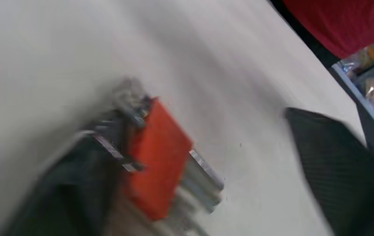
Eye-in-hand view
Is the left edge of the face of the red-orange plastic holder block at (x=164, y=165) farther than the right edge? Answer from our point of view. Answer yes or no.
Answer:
No.
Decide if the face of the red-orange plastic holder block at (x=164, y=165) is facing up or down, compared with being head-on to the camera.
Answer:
Up.
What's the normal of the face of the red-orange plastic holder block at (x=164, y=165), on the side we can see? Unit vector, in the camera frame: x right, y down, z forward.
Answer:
x=0.79, y=-0.35, z=-0.51
